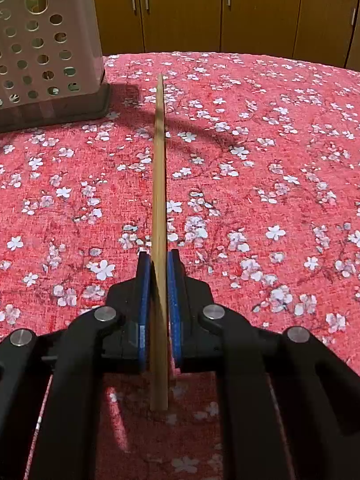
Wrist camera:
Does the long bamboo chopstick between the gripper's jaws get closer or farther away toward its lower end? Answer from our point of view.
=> closer
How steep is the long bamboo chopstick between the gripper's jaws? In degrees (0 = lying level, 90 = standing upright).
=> 1°
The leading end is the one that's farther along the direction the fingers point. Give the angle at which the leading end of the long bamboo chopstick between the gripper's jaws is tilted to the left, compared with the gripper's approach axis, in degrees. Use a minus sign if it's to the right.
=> 0
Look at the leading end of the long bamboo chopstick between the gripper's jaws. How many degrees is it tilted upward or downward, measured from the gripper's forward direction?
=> 33° up
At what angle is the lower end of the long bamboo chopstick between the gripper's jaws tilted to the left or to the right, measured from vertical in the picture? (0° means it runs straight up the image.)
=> 0°
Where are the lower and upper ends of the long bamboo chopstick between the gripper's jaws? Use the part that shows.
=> x=159, y=410 and x=159, y=73
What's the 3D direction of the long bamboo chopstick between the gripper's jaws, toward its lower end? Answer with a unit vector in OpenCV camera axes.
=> [0.05, 0.85, -0.52]
